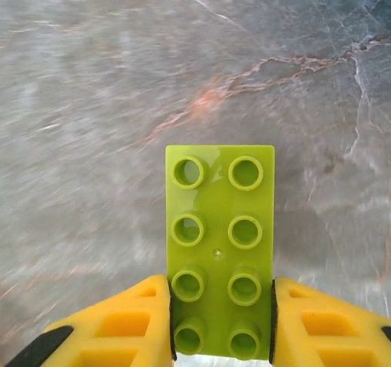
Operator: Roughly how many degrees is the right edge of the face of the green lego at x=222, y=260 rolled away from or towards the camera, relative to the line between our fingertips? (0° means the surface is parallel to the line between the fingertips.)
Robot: Towards the camera by 8 degrees.
